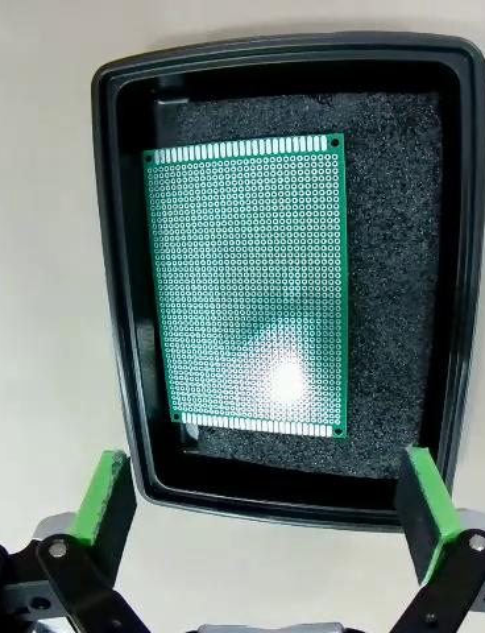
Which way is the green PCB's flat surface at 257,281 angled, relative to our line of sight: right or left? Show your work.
Normal (right, down, forward): x=-0.24, y=0.28, z=-0.93
Result: Left
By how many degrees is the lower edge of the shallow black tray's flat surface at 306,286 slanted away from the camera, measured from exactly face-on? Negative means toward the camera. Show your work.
Normal (right, down, forward): x=-0.25, y=0.27, z=-0.93
Result: 12
